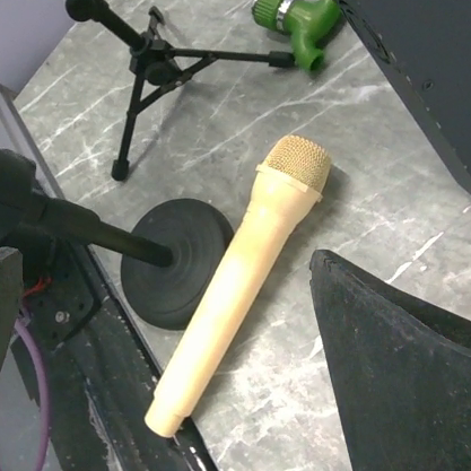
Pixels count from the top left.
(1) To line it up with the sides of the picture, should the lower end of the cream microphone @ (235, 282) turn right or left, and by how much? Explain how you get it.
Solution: Ends: lower (156, 433); upper (310, 141)
Result: Turn it right by 28 degrees
